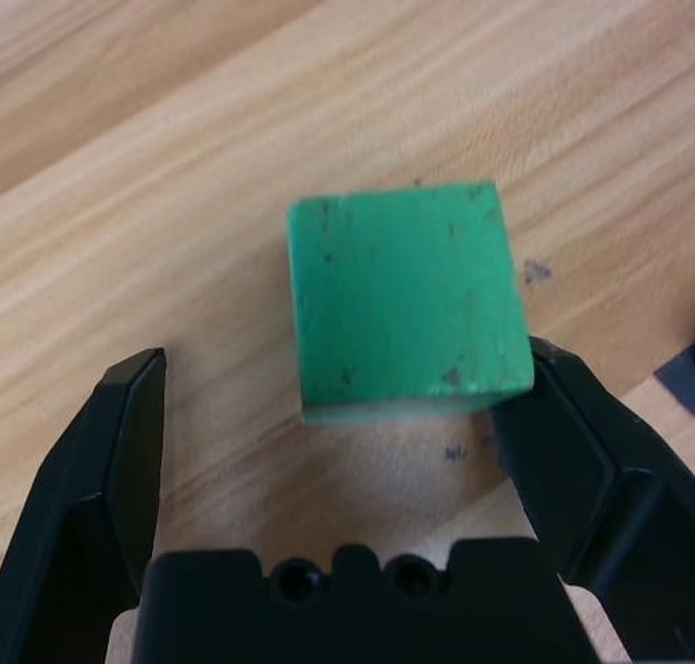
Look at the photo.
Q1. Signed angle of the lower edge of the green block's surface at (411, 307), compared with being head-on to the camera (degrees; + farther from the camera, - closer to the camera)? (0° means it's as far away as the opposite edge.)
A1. -17

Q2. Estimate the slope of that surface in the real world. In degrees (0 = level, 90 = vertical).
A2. 2°

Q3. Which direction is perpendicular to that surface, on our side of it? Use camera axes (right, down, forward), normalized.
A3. (0.06, -0.25, -0.97)

